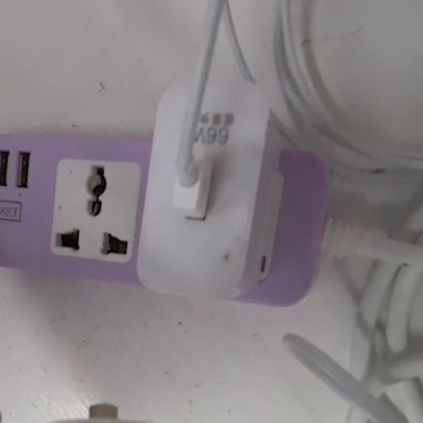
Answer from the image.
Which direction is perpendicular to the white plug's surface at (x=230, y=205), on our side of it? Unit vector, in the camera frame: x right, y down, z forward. (-0.18, -0.12, -0.98)
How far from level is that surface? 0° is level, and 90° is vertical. 1 degree
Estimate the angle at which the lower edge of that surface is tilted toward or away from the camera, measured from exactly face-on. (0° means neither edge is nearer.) toward the camera by 7 degrees
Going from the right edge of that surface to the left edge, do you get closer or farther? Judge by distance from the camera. farther
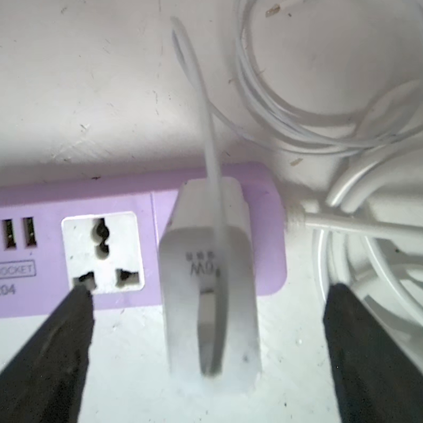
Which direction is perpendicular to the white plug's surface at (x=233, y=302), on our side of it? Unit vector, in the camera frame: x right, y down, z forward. (-0.05, 0.34, -0.94)
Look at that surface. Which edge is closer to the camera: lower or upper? the upper edge
